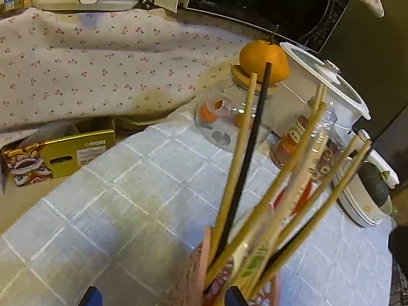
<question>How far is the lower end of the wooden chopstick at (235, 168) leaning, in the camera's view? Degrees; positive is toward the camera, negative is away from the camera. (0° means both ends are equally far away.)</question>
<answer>-13</answer>
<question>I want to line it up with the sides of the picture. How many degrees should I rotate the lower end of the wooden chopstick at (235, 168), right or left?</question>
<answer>turn it 14 degrees right</answer>
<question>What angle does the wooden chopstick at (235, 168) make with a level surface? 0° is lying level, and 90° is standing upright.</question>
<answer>56 degrees</answer>
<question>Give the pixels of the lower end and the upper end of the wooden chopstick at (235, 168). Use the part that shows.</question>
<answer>(208, 263) and (256, 73)</answer>
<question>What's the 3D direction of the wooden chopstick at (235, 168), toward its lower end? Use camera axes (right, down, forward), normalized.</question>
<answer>(-0.21, 0.97, 0.16)</answer>
